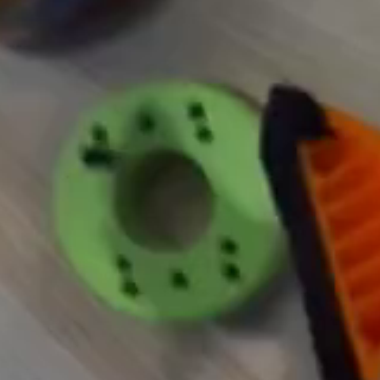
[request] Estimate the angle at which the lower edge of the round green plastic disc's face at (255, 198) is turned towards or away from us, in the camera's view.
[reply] away from us by 3 degrees
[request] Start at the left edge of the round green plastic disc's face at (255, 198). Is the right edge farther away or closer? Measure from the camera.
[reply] closer
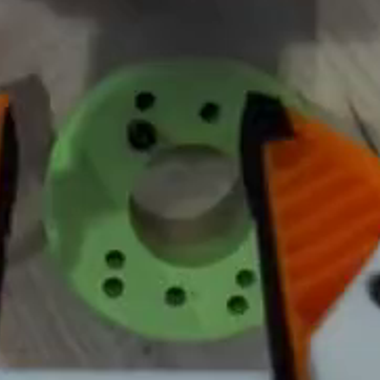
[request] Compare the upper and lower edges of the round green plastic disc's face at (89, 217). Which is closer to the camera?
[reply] the upper edge
